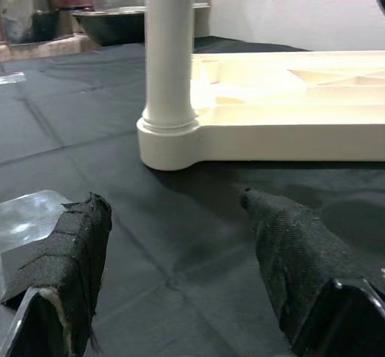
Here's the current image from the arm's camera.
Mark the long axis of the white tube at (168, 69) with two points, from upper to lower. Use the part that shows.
(172, 0) and (166, 130)
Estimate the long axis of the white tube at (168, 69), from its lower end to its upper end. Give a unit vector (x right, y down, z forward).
[0.09, -0.85, -0.53]
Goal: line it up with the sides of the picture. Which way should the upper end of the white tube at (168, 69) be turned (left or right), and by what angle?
turn it left by 3°
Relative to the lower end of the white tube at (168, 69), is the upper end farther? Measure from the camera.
no
